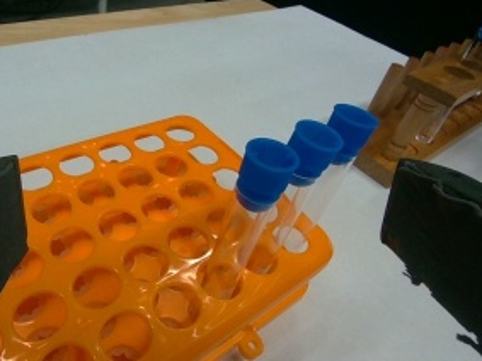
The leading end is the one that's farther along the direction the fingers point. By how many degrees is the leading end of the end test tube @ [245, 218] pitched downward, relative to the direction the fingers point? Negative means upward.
65

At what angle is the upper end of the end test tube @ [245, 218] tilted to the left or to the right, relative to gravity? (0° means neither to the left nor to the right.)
1° left

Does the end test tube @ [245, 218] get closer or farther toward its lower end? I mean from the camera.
farther

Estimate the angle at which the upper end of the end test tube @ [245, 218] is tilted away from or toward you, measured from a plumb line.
3° toward

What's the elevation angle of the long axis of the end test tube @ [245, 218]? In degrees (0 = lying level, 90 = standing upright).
87°

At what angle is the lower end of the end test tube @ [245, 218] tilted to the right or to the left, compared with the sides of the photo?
22° left

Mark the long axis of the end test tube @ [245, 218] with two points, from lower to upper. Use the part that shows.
[213, 297] and [277, 141]

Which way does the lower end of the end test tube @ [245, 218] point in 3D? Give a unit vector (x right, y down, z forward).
(-0.24, 0.69, 0.68)

